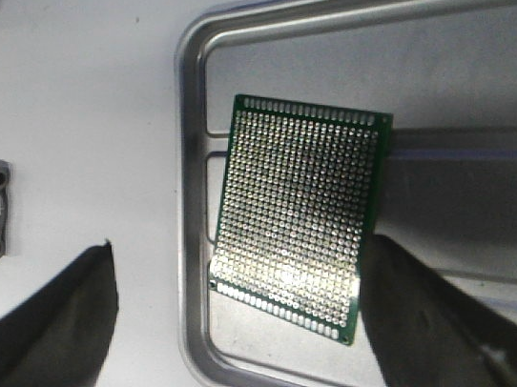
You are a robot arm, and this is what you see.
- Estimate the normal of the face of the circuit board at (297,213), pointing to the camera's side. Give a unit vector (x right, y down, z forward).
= (-0.48, 0.10, -0.87)
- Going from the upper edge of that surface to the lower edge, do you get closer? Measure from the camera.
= No
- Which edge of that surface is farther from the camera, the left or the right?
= The left edge
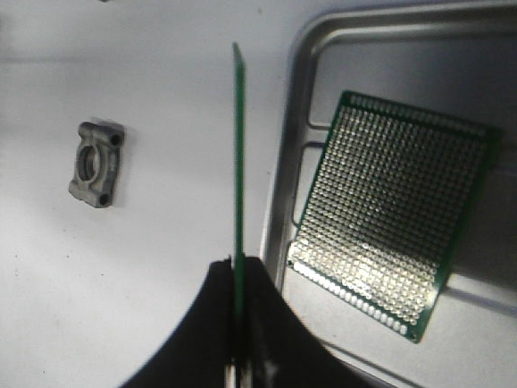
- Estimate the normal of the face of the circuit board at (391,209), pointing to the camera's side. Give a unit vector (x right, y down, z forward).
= (-0.61, 0.00, -0.79)
